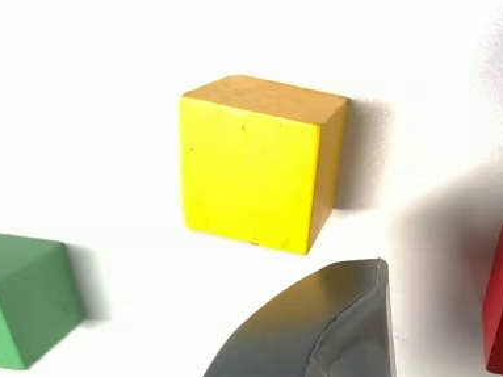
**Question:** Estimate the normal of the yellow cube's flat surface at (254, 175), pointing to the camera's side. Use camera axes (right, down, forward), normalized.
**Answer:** (-0.34, 0.32, -0.88)

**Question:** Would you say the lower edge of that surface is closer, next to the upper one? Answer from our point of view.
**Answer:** No

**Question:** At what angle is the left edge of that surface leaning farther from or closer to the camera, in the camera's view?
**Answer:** Farther by 21 degrees

